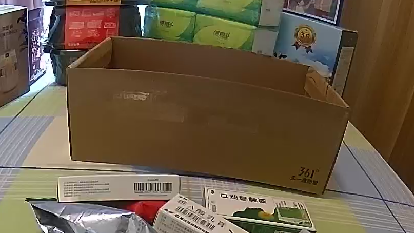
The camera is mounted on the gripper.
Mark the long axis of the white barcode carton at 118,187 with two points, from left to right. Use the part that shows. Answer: 57,190 and 179,187
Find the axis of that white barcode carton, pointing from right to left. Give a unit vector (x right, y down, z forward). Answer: (-0.96, -0.06, -0.27)
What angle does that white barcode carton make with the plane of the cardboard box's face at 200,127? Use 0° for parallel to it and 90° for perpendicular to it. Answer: 14 degrees
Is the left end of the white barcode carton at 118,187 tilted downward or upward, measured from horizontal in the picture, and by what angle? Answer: Down by 1 degree
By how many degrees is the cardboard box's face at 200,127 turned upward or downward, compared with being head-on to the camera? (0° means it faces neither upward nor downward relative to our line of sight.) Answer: Down by 24 degrees
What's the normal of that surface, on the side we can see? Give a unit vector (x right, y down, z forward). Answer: (-0.01, 0.38, -0.92)
